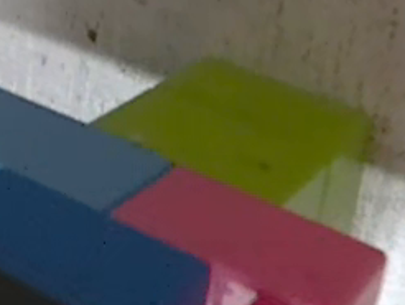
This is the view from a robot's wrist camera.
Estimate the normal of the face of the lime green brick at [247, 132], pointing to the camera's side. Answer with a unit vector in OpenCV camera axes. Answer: x=0.11, y=-0.82, z=-0.56
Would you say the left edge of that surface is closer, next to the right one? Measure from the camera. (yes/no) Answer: yes
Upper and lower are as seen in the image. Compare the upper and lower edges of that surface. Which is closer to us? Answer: lower
